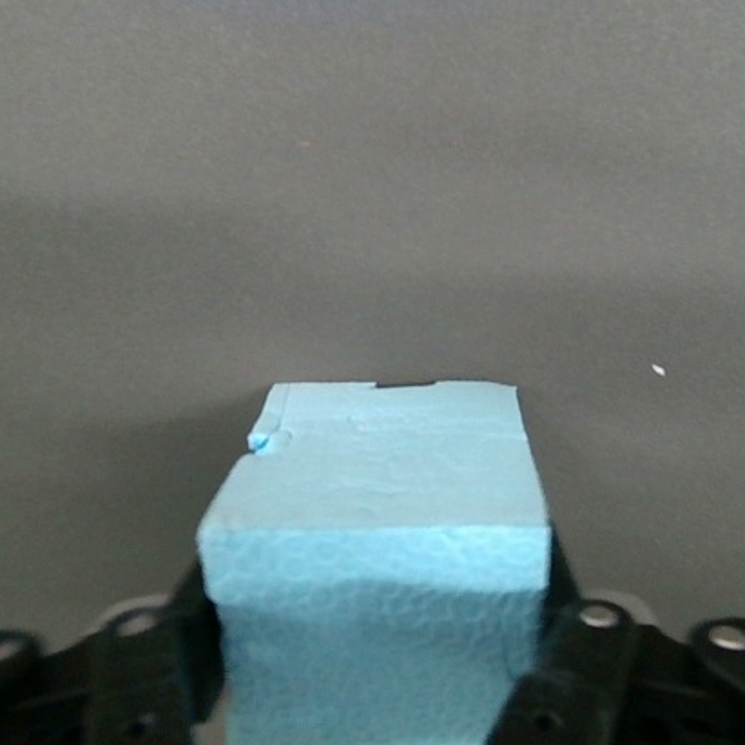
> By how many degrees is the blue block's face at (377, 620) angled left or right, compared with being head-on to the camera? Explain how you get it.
Normal (right, down, forward): (-0.05, 0.38, -0.92)
Result: Left by 3 degrees
